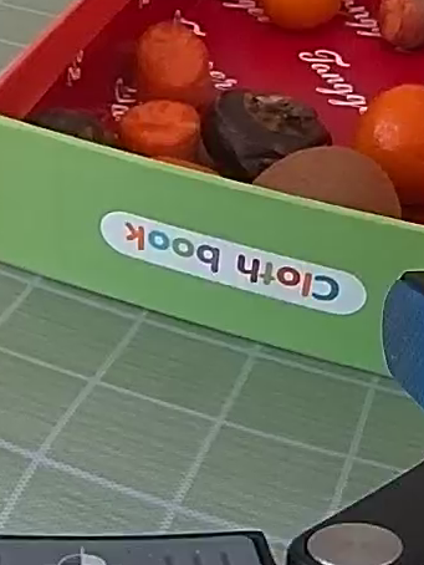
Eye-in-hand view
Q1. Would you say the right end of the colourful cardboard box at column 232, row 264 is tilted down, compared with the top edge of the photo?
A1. yes

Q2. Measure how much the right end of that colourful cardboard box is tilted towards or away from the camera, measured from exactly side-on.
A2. towards by 9 deg

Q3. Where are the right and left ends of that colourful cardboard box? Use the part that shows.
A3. column 367, row 302 and column 97, row 224

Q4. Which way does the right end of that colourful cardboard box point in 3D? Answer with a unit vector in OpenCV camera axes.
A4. [0.94, 0.29, -0.16]

